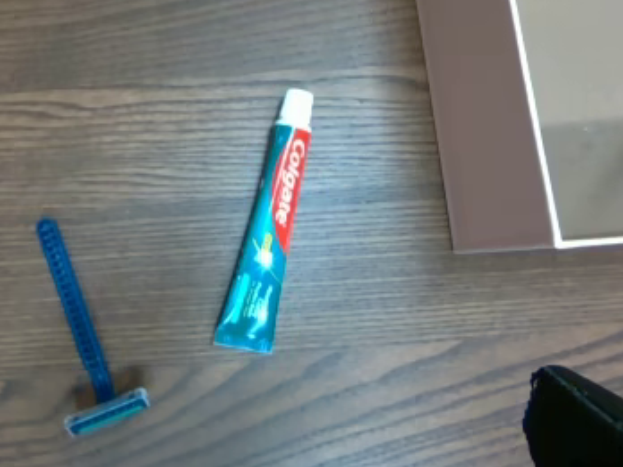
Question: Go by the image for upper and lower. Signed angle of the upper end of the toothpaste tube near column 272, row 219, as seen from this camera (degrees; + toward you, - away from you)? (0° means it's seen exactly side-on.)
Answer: 0

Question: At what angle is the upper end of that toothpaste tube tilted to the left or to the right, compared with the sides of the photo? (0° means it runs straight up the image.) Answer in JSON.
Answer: {"direction": "right", "degrees": 13}

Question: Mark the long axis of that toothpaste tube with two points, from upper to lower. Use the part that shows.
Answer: column 301, row 90 and column 242, row 350

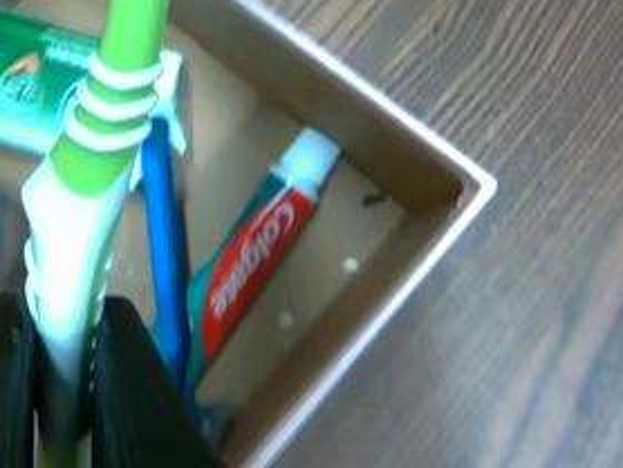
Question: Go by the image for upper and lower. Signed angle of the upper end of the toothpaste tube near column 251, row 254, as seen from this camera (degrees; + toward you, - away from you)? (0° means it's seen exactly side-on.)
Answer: 3

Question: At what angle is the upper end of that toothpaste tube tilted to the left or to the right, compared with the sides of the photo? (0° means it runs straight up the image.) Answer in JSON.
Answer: {"direction": "right", "degrees": 32}

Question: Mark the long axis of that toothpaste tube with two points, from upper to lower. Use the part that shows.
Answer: column 325, row 136 and column 174, row 375

